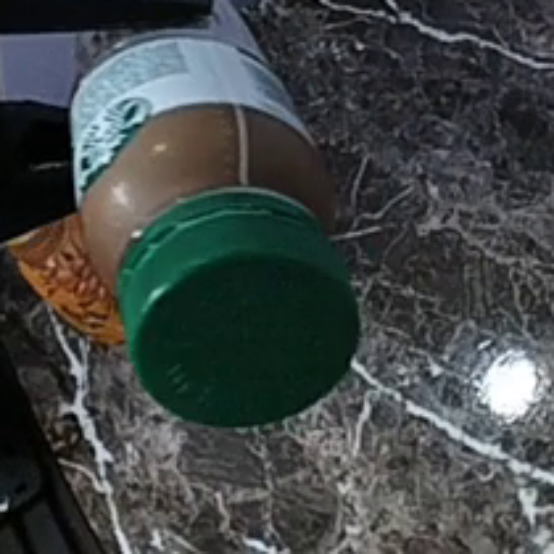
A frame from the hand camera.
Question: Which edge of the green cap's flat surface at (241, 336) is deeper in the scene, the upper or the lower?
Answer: lower

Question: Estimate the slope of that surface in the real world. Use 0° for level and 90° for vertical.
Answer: 71°

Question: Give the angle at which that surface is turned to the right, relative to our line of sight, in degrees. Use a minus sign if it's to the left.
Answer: 11

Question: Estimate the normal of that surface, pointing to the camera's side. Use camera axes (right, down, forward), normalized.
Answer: (0.18, 0.54, -0.82)

